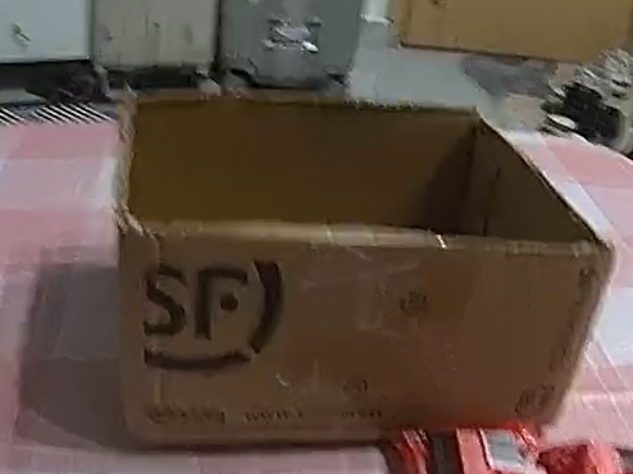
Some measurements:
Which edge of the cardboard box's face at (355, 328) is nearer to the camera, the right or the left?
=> left
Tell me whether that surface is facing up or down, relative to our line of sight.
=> down
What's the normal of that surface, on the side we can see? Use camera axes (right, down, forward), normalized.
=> [0.14, 0.45, -0.88]
